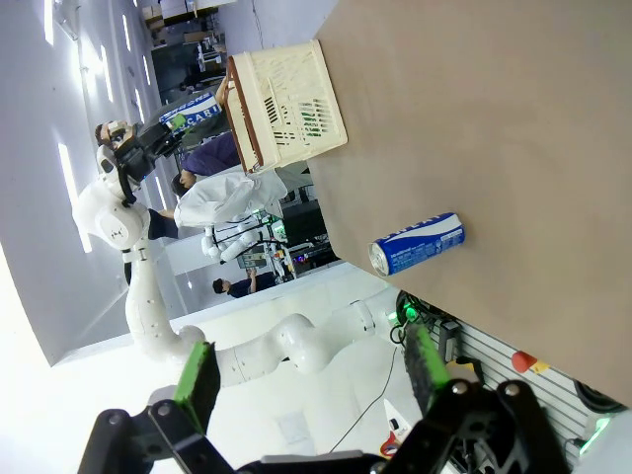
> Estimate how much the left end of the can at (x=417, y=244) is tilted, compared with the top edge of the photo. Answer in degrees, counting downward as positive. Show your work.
Ends: left (x=372, y=264); right (x=461, y=223)
Result: 25
